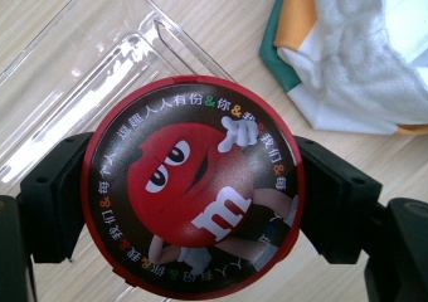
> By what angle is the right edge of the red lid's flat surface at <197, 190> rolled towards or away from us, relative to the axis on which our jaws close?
1° towards us.
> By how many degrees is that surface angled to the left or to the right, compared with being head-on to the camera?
5° to the right.
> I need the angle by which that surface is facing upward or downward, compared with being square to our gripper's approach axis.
15° upward.
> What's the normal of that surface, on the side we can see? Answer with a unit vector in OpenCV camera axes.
(0.15, 0.05, -0.99)
